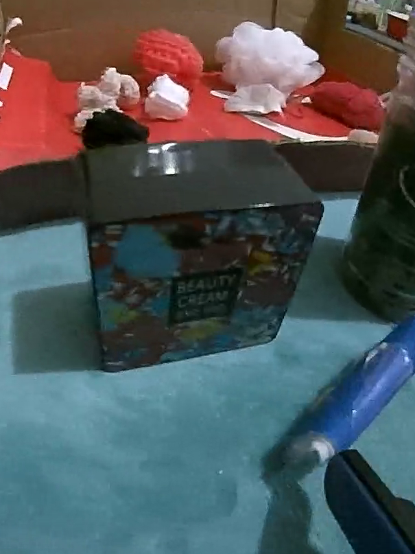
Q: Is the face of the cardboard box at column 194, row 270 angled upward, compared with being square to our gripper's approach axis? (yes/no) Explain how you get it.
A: Normal (right, down, forward): x=0.31, y=0.69, z=-0.65
Fingers: x=-0.14, y=-0.13, z=0.98
Result: No
